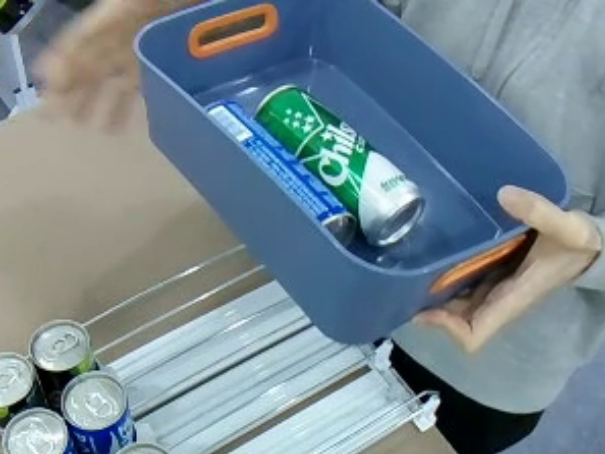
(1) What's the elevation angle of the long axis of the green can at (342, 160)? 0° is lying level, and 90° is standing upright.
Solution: 4°
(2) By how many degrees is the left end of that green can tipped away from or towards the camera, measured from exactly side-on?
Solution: 25° away
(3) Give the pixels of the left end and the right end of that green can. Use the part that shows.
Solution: (269, 95) and (414, 227)
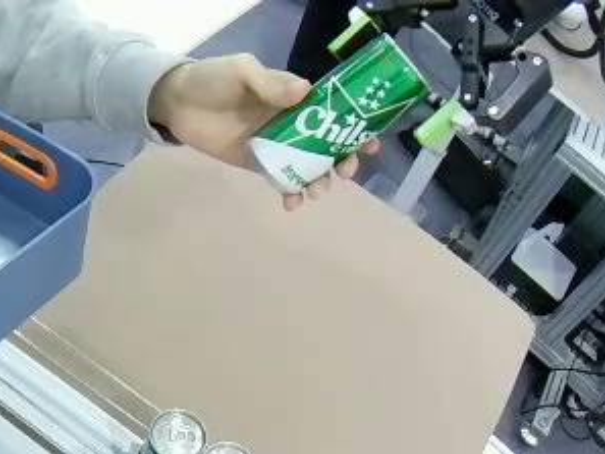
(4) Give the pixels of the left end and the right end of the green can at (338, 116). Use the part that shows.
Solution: (265, 174) and (410, 61)
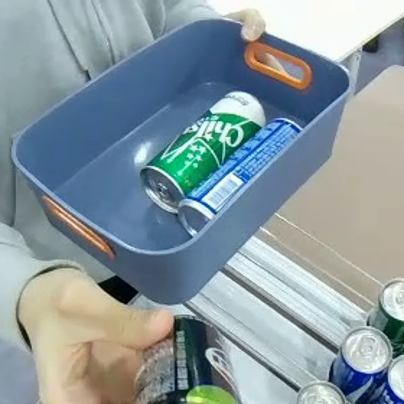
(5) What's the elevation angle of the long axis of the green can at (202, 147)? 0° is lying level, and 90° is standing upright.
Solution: 0°
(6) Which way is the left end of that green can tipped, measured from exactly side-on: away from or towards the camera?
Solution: towards
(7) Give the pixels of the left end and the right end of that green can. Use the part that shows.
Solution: (150, 198) and (256, 98)
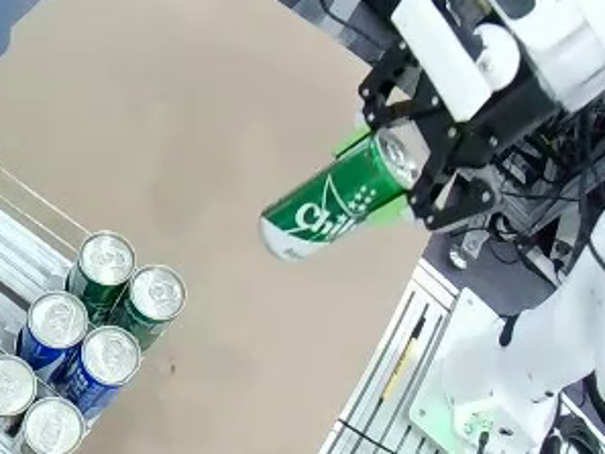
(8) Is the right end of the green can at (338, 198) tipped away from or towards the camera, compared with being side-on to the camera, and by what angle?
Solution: 29° towards
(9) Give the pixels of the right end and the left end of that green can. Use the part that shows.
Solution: (407, 149) and (267, 248)
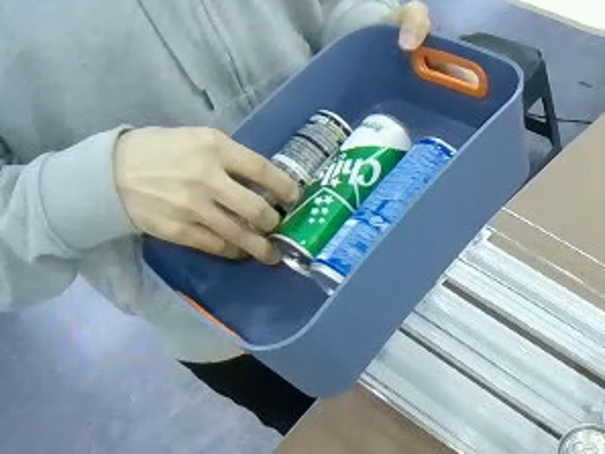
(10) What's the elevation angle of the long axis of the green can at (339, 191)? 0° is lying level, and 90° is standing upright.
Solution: 2°
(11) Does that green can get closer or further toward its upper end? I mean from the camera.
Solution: further
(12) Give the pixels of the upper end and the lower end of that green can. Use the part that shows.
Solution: (397, 121) and (284, 262)
